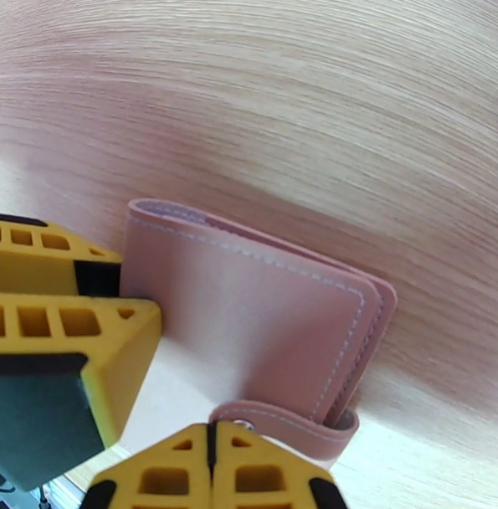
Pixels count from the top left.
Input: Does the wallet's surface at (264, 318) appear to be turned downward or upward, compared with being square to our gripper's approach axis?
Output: upward
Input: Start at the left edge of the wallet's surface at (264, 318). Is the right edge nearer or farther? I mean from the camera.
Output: nearer
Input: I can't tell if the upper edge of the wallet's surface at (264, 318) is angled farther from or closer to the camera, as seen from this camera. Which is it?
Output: closer to the camera
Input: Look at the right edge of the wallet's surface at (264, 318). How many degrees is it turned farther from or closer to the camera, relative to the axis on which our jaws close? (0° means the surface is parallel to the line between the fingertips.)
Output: closer to the camera by 26 degrees
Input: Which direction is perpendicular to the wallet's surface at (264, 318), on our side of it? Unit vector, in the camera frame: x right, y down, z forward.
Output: [-0.34, 0.21, -0.92]
